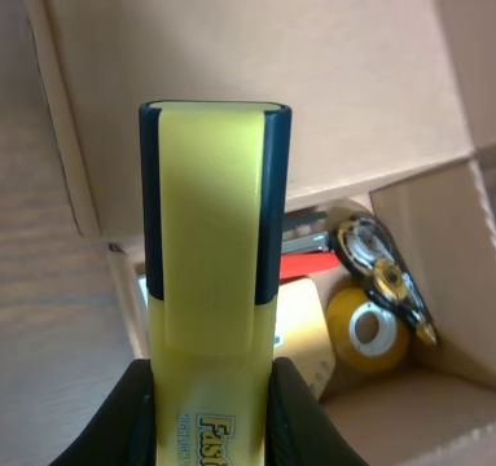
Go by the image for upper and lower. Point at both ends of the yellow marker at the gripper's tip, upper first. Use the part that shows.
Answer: (205, 101) and (213, 465)
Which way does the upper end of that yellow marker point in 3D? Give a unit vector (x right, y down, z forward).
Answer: x=0.01, y=-0.95, z=-0.30
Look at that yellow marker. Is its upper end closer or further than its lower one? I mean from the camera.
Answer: closer
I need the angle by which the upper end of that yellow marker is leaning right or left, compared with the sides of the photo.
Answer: 1 degree left
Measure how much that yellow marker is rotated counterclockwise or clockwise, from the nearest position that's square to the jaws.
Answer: 2 degrees counterclockwise
